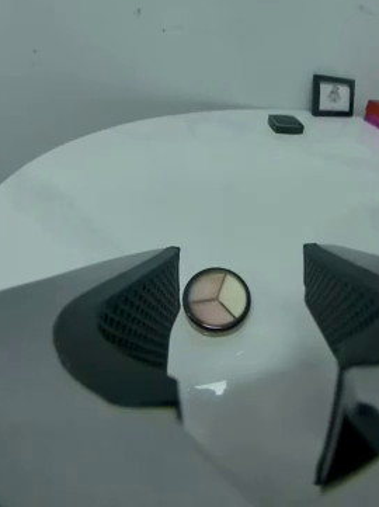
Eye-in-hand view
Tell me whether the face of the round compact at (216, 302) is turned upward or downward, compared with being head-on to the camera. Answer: up
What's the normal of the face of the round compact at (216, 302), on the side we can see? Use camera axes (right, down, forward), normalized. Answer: x=-0.02, y=-0.53, z=-0.85
